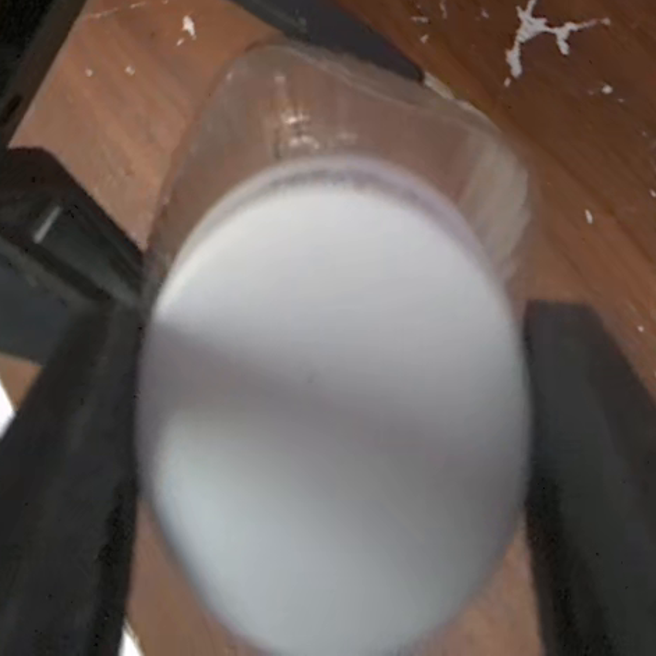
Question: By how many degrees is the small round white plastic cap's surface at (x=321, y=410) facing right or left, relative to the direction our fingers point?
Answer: 0°

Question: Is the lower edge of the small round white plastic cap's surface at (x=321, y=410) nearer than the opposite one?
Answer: no

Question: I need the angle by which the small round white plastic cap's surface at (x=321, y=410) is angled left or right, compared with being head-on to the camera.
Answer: right by 1°

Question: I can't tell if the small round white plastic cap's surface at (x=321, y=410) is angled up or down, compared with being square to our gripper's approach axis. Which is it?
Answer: up

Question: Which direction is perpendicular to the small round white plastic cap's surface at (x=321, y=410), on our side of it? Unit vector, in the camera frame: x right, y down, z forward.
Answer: x=0.03, y=0.38, z=-0.93

